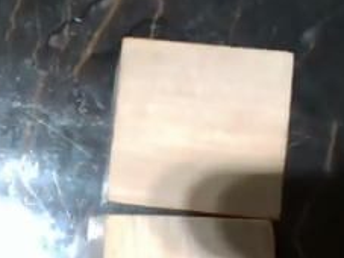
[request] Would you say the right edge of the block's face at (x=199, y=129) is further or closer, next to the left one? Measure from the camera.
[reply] Further.
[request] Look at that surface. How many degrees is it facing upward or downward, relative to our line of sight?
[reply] 8° up.
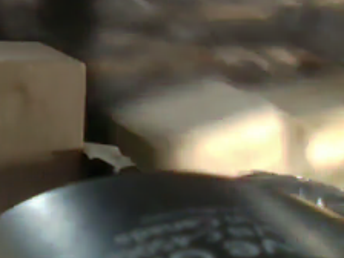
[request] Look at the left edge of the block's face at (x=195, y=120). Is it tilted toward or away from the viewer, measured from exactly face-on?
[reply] Away.
